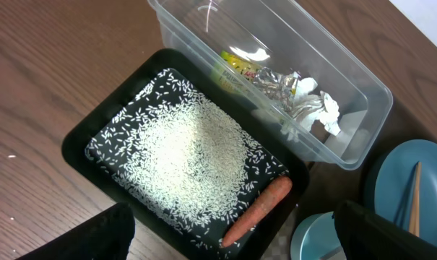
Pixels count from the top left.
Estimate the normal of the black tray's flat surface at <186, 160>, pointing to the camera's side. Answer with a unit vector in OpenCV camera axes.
[0.19, -0.15, -0.97]
